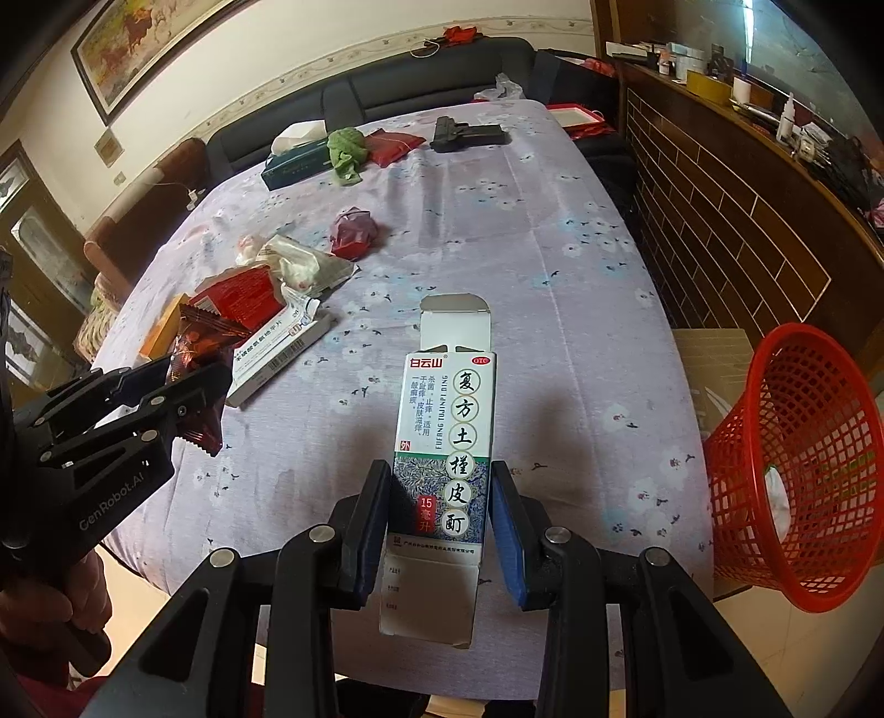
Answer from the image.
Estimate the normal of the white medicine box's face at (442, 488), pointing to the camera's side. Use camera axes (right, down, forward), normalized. x=-0.20, y=-0.37, z=-0.91
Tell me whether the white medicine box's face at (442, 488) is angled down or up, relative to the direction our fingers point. up
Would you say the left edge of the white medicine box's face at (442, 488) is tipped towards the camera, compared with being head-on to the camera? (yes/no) no
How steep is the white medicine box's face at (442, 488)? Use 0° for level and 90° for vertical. 11 degrees
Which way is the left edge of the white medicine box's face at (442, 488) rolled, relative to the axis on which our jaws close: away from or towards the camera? away from the camera
